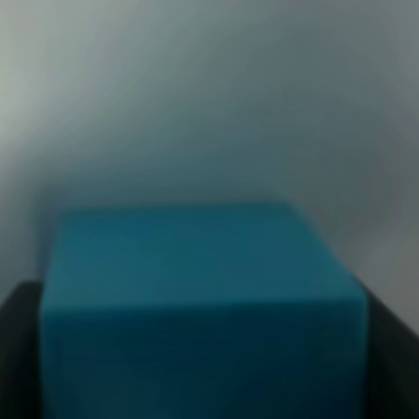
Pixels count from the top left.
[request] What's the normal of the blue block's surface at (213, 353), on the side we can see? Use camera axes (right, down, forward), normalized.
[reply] (0.16, 0.28, -0.95)
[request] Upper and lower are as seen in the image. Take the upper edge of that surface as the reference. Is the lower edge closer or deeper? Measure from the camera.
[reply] deeper
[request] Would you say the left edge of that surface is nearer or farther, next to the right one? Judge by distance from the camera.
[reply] nearer
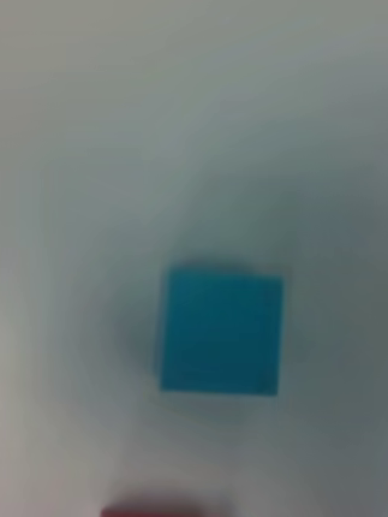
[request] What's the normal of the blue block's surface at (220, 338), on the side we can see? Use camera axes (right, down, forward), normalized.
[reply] (0.11, -0.15, -0.98)
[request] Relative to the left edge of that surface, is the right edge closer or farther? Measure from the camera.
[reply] farther
